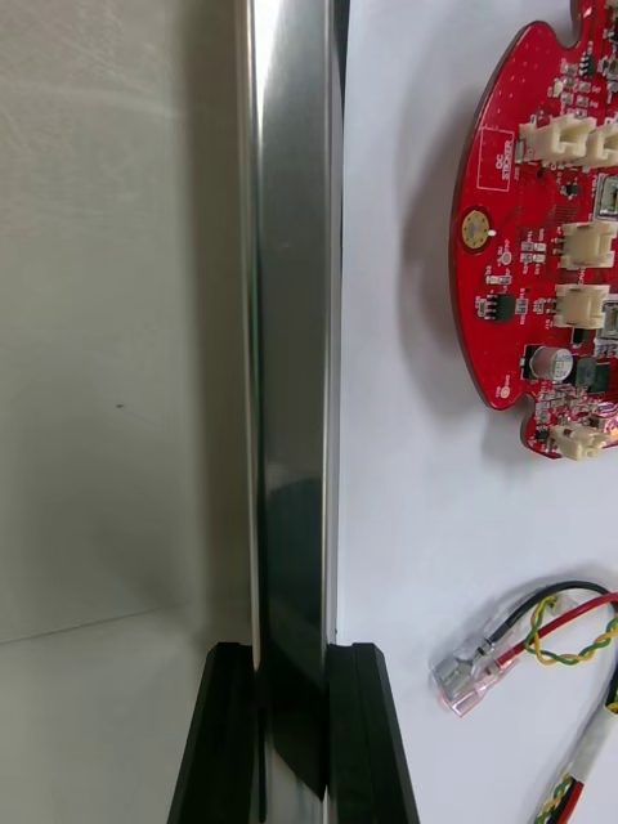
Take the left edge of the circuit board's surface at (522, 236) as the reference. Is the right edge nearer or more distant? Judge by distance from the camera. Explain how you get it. Normal (right, down, forward): [0.32, 0.23, -0.92]
Result: more distant
